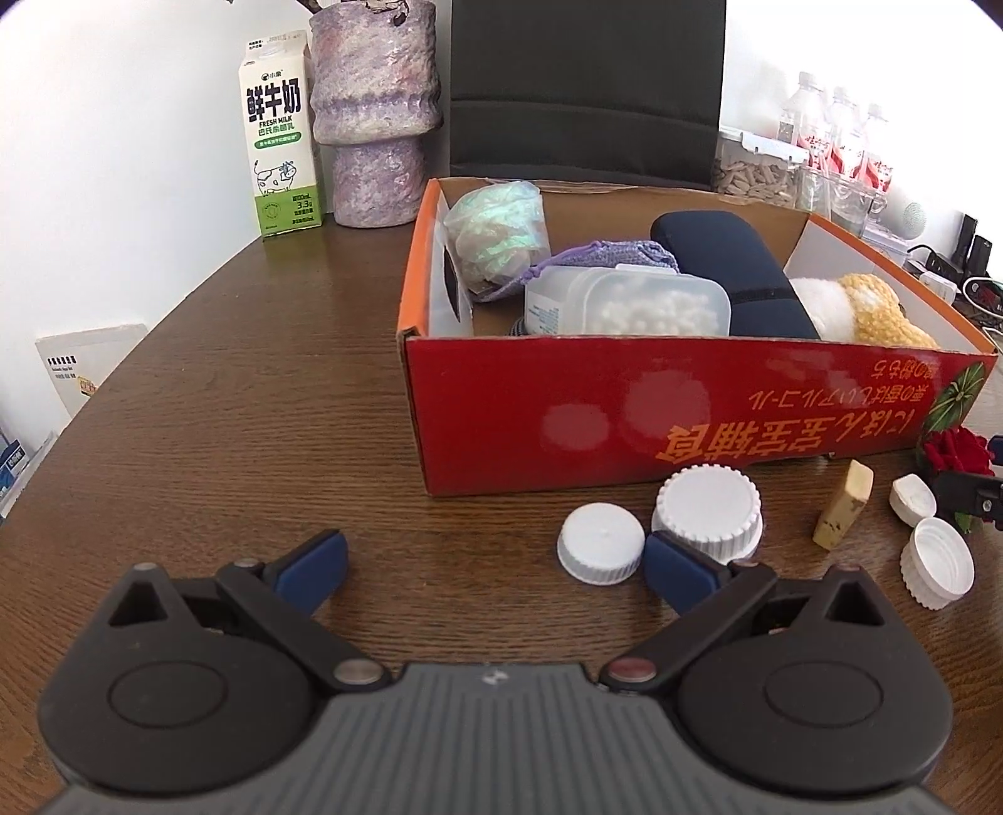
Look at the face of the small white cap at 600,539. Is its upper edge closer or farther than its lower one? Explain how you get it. Normal (right, down, forward): [-0.01, -0.75, -0.66]
Result: Farther
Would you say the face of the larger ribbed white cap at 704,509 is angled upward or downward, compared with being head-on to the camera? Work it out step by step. Normal (right, down, forward): [-0.26, -0.79, -0.56]
Result: Up
